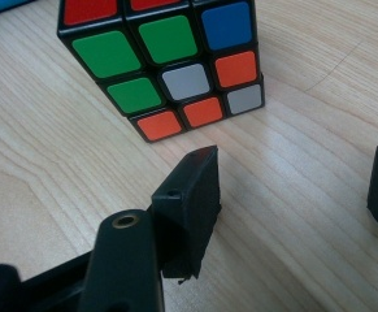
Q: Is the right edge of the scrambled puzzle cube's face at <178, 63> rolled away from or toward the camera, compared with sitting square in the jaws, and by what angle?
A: away from the camera by 19°
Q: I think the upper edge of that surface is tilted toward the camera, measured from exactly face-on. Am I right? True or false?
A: true
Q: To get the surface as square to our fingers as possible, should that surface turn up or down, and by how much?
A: turn it up by 40°
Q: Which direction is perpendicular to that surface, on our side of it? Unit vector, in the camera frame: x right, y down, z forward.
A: (0.18, 0.81, -0.57)
